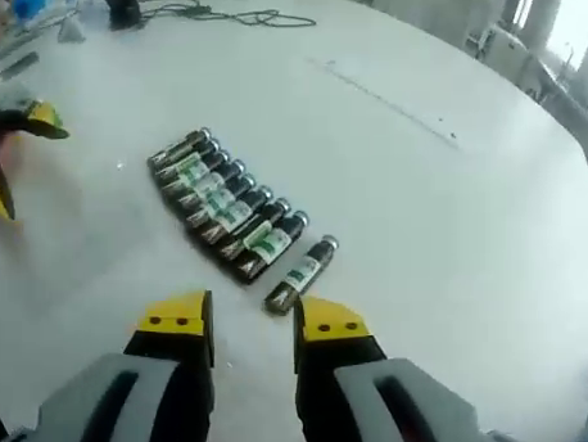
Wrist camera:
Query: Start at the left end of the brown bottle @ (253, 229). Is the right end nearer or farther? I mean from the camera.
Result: Farther.
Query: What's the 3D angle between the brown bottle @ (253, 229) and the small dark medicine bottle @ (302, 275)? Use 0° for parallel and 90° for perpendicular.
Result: 2°.
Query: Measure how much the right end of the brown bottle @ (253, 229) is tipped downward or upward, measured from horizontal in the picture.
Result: 39° upward.
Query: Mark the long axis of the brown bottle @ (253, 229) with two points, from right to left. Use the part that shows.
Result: (286, 201) and (219, 255)
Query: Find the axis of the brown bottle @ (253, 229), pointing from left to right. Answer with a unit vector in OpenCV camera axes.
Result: x=0.66, y=-0.59, z=0.47
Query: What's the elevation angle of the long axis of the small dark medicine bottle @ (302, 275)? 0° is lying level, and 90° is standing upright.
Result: 1°.
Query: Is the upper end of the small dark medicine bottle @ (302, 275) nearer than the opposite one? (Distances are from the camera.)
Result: No.
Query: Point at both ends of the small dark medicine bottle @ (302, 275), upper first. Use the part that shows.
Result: (335, 239) and (268, 310)
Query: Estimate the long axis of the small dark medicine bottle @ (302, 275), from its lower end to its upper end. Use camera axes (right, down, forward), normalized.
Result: x=0.63, y=-0.62, z=0.46
